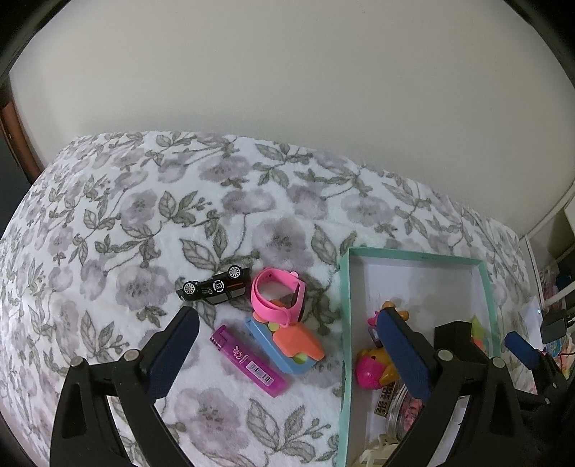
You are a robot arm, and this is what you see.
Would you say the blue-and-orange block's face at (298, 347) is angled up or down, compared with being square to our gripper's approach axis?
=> Up
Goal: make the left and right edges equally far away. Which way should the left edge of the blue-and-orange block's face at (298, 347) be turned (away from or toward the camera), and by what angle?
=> Turn it away from the camera by 7 degrees
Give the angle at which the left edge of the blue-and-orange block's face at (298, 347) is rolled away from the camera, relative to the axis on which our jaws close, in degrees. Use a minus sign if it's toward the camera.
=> -3
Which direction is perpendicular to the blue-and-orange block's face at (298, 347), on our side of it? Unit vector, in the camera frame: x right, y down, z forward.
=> [0.07, -0.48, -0.88]
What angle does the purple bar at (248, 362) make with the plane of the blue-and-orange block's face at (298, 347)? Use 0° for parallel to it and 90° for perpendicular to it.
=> 2 degrees
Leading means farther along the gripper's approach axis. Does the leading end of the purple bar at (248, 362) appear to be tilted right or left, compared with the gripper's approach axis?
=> Left
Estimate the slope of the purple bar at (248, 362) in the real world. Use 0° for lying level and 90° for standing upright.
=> 0 degrees
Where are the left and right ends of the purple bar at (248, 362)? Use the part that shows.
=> (215, 330) and (282, 392)
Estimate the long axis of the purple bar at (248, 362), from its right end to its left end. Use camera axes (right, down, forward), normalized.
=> [-0.75, -0.59, 0.30]
